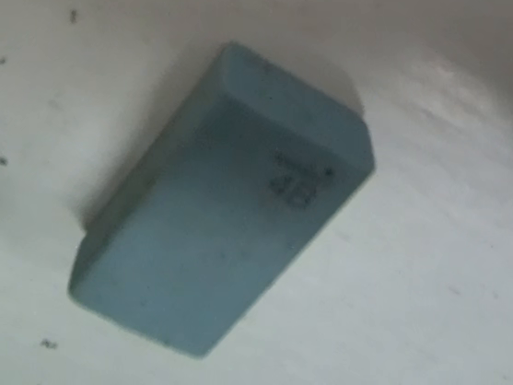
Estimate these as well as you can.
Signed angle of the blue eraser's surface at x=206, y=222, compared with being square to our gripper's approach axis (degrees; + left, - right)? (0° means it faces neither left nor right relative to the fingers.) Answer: 0
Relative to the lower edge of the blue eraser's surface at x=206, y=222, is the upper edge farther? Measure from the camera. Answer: No.
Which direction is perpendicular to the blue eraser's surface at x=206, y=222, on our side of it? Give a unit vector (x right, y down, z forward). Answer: (-0.02, 0.76, -0.65)
